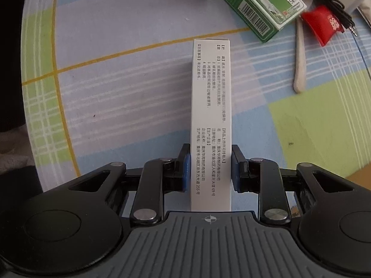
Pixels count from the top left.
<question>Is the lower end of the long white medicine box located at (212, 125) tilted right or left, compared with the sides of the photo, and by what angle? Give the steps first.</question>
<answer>Ends: lower (211, 211); upper (211, 39)
Result: 0 deg</answer>
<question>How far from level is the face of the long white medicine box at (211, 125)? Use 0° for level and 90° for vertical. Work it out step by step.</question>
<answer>Normal (right, down, forward): x=-0.02, y=0.02, z=-1.00
Up: x=0.10, y=-0.01, z=-1.00
Result: 7 deg</answer>
